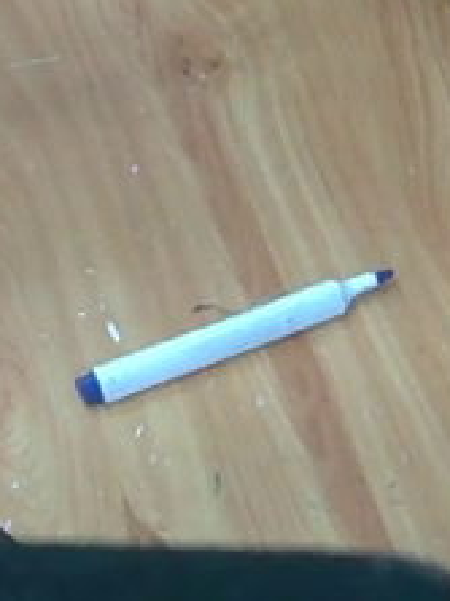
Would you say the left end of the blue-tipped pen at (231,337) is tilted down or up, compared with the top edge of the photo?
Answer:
down
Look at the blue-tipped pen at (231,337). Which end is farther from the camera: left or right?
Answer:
right
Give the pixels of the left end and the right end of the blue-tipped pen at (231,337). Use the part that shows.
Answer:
(80,395) and (394,274)
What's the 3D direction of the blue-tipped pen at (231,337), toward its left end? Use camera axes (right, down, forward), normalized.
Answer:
[-0.91, 0.38, -0.18]
